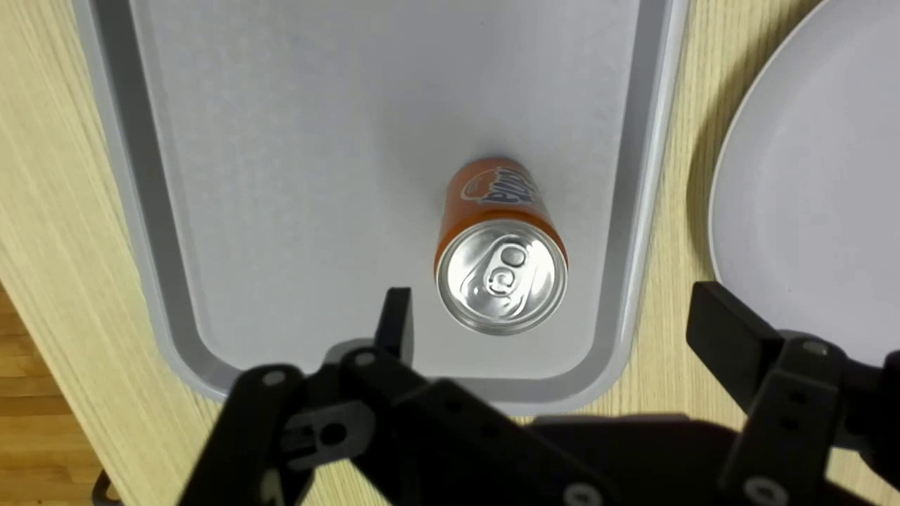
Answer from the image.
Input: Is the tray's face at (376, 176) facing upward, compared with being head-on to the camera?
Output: No.
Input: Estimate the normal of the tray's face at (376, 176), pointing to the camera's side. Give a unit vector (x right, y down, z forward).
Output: [-0.04, 0.39, -0.92]
